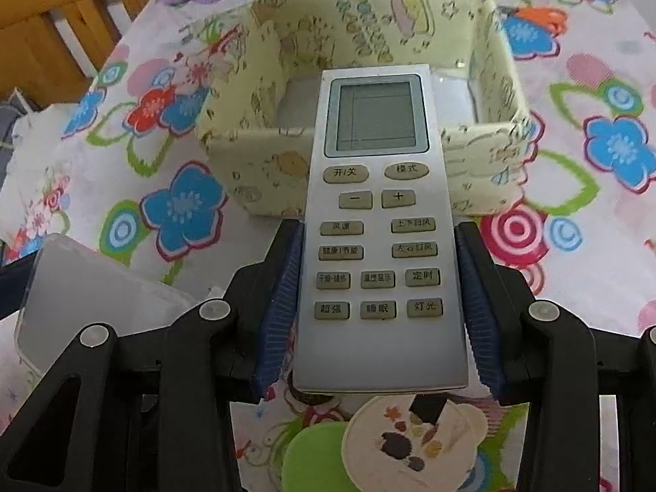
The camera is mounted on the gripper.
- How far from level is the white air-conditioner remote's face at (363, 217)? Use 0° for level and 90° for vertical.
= 2 degrees
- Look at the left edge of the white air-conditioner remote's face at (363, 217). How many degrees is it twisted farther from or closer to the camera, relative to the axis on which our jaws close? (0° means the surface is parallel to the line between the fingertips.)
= 5 degrees farther
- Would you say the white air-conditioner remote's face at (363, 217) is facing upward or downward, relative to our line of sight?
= Up
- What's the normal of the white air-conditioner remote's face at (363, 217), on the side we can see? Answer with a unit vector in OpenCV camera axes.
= x=-0.19, y=-0.45, z=-0.87
